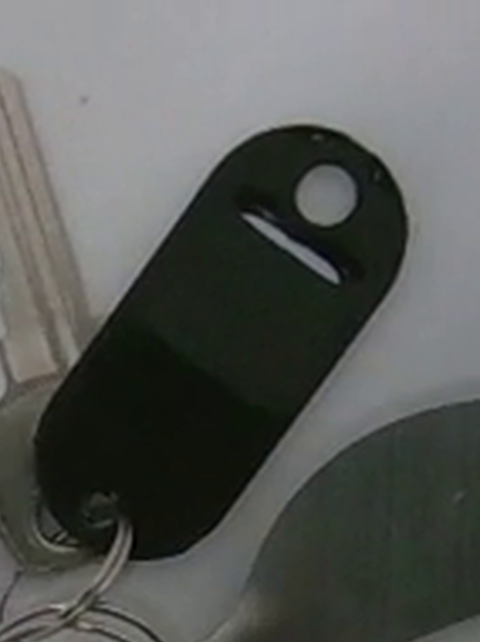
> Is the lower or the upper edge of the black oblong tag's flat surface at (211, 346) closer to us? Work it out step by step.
Normal (right, down, forward): (0.11, -0.22, -0.97)
Result: lower
